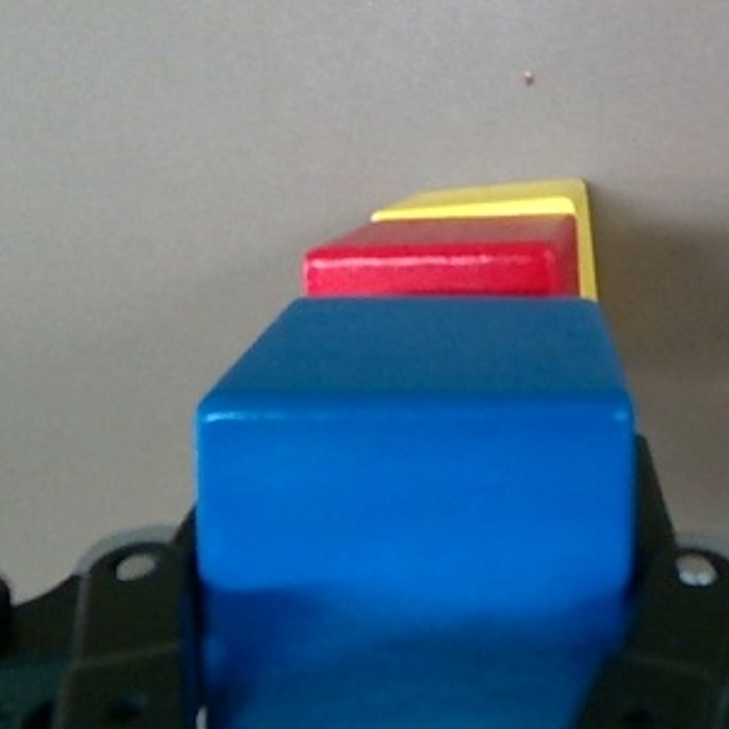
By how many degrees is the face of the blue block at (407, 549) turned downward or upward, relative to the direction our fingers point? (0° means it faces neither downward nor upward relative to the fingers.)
7° up
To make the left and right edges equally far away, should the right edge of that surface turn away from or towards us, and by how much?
turn it 8° away from us
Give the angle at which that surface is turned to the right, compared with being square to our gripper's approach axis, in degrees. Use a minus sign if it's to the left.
-2
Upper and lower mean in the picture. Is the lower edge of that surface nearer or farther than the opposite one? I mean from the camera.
farther
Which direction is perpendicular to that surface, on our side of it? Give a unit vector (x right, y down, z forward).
[-0.17, 0.22, -0.96]
